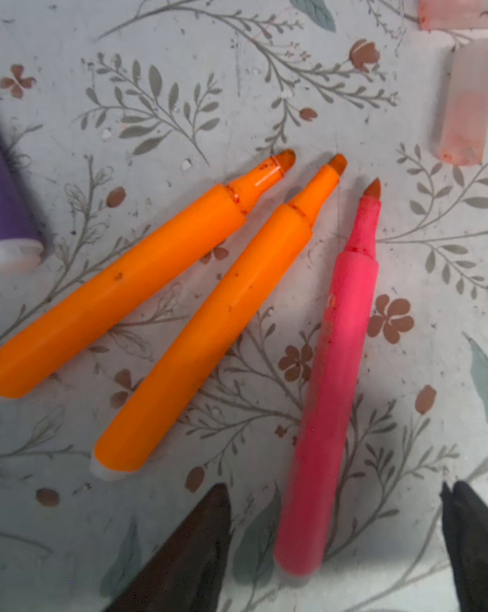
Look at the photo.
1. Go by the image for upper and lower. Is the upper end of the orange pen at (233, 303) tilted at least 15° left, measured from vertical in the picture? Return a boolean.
false
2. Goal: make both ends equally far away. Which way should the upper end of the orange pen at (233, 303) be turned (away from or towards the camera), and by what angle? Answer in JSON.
{"turn": "away", "degrees": 7}
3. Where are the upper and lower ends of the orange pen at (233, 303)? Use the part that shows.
(343, 157) and (101, 479)
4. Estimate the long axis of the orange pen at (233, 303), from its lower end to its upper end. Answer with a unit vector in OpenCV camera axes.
(0.61, -0.79, -0.08)
